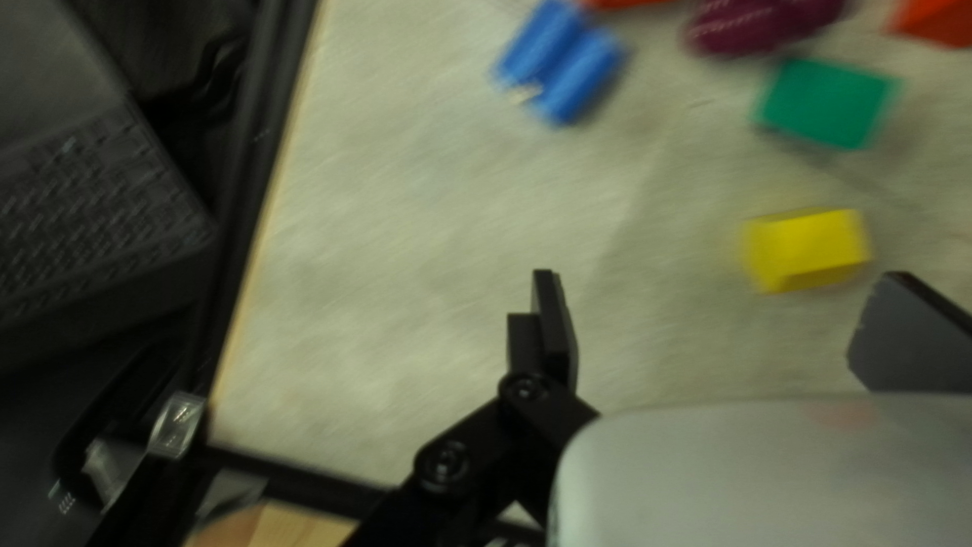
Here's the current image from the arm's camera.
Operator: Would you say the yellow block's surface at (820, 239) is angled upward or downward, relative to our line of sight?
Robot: up
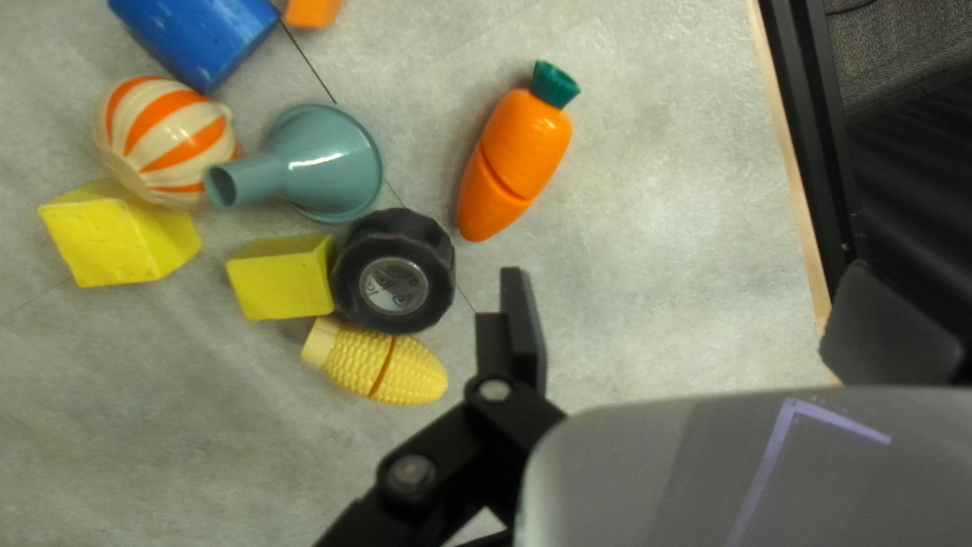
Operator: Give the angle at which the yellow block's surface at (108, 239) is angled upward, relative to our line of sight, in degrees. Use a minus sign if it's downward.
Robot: -31
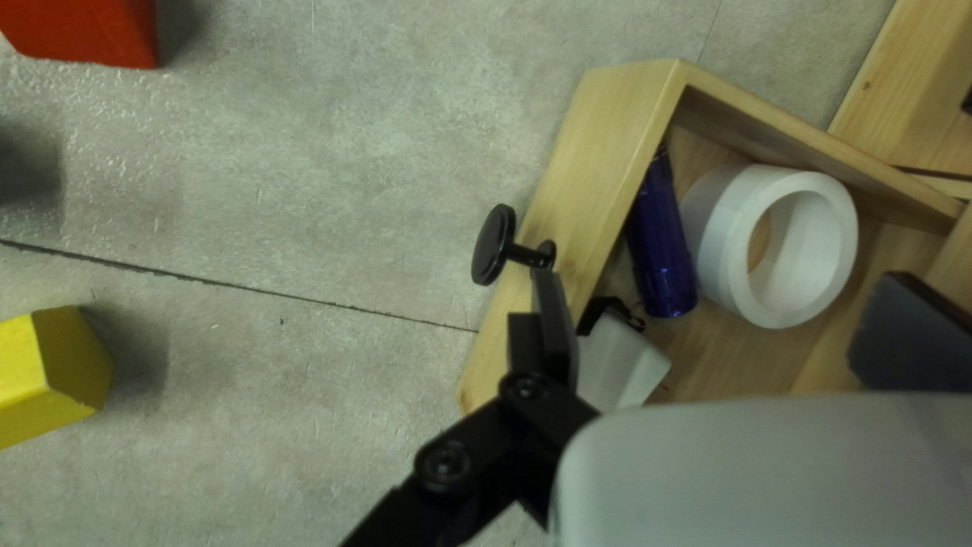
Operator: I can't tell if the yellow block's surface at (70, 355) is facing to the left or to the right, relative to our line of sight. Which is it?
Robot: right
